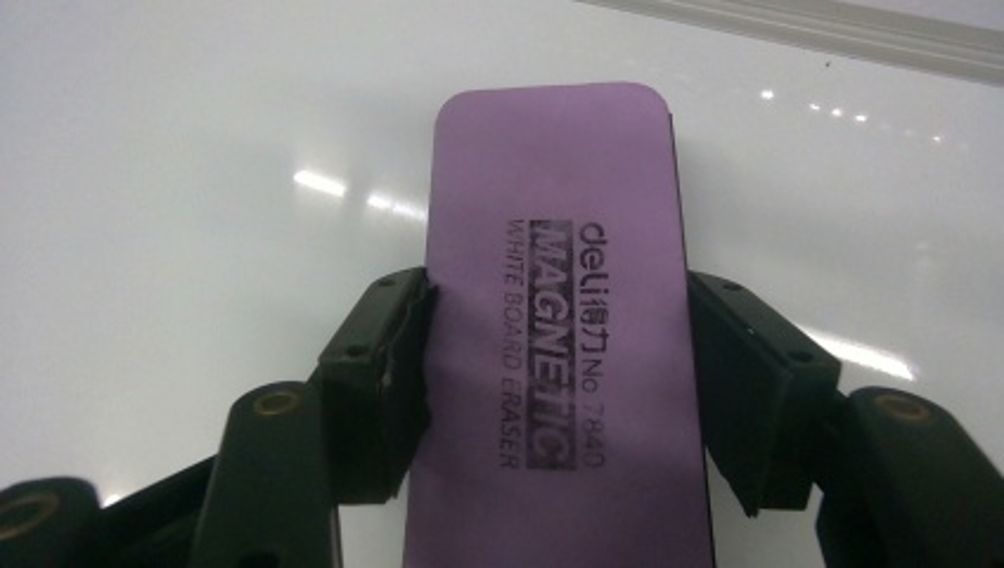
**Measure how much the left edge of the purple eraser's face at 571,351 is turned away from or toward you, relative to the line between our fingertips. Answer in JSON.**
{"direction": "away", "degrees": 7}

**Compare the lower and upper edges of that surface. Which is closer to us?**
lower

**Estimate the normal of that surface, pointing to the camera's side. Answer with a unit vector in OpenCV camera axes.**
x=-0.11, y=-0.30, z=-0.95

